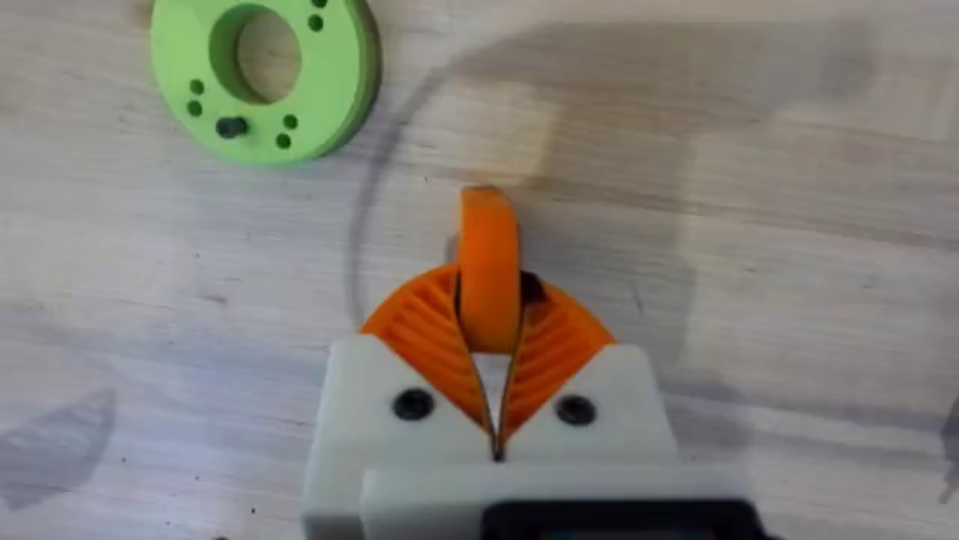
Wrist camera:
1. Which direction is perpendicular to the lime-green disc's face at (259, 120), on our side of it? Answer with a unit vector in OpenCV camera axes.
(-0.07, 0.29, -0.95)
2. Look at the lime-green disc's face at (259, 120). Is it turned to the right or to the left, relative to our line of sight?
Left.
